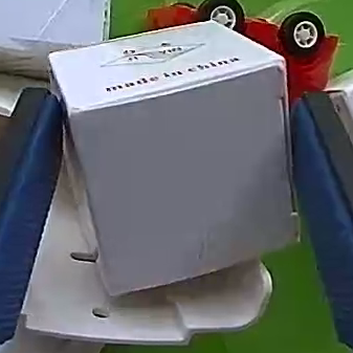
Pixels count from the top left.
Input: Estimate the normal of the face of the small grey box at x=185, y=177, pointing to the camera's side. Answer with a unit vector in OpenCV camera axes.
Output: x=0.20, y=0.40, z=-0.90
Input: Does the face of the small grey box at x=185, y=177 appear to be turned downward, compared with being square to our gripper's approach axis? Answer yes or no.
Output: no
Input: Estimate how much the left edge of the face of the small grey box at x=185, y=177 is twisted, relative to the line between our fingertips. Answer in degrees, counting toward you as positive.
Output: 10
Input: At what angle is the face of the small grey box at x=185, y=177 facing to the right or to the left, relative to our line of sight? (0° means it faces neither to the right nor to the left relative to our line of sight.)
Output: 13° to the right
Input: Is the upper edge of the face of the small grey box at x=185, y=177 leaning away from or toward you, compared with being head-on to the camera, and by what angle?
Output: 24° toward me
